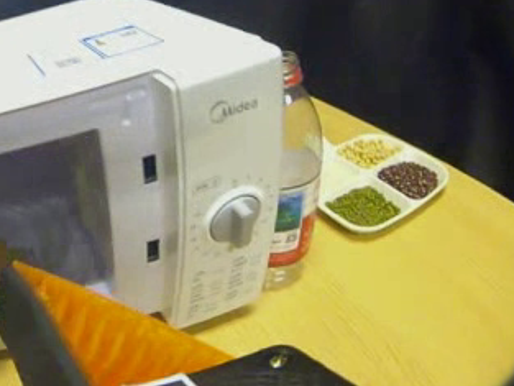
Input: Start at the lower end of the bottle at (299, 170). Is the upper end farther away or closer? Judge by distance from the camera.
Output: closer
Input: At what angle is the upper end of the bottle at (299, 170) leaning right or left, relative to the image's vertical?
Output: 3° right
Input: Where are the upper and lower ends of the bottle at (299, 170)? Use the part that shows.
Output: (296, 51) and (283, 288)
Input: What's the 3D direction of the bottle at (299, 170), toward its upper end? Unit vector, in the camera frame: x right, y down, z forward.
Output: x=-0.01, y=-0.89, z=-0.46
